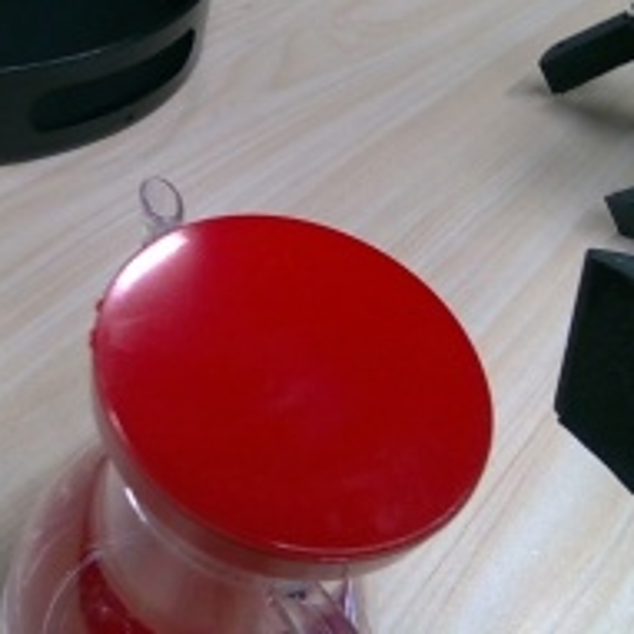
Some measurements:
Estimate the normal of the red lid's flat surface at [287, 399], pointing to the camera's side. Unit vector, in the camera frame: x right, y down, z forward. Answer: (0.26, -0.56, -0.78)
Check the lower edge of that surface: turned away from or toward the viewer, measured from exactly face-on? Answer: Toward
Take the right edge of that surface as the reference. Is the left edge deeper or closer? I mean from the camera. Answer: Closer
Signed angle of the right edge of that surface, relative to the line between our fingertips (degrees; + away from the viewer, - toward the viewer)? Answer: 4
